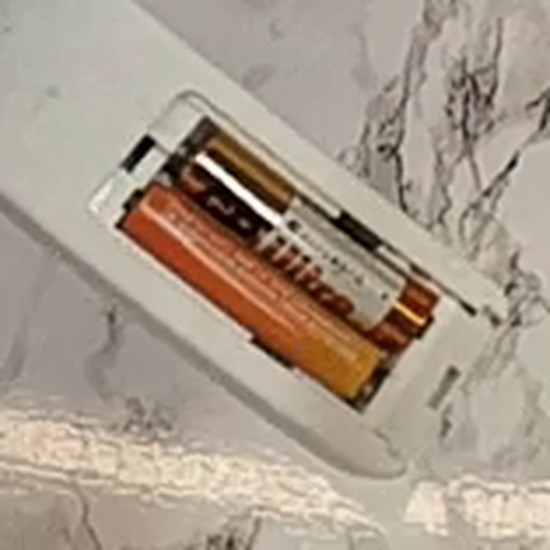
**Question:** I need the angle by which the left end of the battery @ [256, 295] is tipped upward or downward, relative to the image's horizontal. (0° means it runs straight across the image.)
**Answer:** Up by 39°

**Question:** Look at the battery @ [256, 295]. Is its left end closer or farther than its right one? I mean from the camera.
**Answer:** Closer

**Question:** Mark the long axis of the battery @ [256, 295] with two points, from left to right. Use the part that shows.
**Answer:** [140, 200] and [374, 388]

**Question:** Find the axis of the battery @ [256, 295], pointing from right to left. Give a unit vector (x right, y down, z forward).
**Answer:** (-0.76, -0.63, -0.17)

